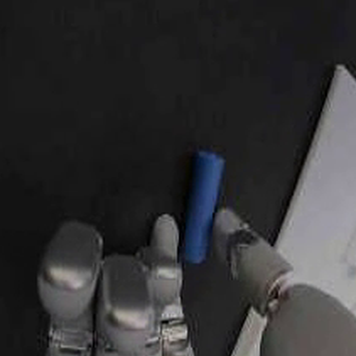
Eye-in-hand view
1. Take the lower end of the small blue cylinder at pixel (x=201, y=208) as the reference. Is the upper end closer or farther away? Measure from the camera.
closer
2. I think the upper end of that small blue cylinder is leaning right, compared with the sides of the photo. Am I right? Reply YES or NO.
YES
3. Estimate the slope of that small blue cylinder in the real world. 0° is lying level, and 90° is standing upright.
1 degree
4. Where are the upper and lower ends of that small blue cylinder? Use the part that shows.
(x=210, y=152) and (x=192, y=263)
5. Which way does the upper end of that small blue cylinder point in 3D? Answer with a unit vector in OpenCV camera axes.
[0.15, -0.95, -0.28]
